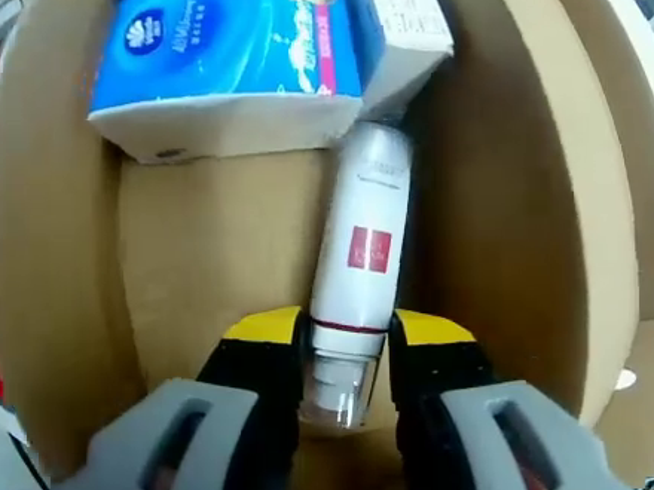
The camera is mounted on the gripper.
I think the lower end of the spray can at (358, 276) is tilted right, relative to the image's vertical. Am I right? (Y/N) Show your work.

Ends: lower (332, 425); upper (378, 124)
Result: N

